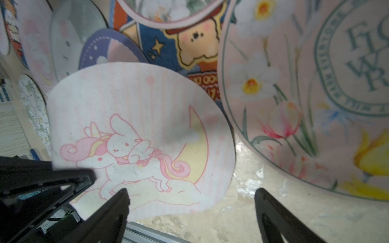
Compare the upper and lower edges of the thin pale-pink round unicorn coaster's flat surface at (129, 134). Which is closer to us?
upper
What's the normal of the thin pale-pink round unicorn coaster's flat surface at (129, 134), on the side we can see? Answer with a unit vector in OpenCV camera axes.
[0.13, 0.33, -0.94]
